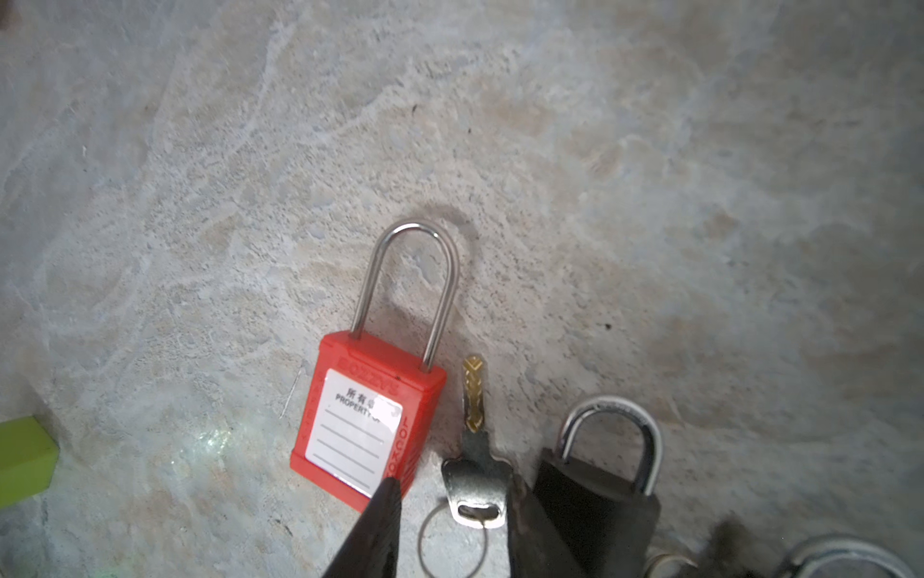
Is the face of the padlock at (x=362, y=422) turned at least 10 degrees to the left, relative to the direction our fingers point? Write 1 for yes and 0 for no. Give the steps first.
Normal (right, down, forward): (-0.24, 0.02, -0.97)
Fingers: (-0.05, -0.40, 0.92)
Result: 1
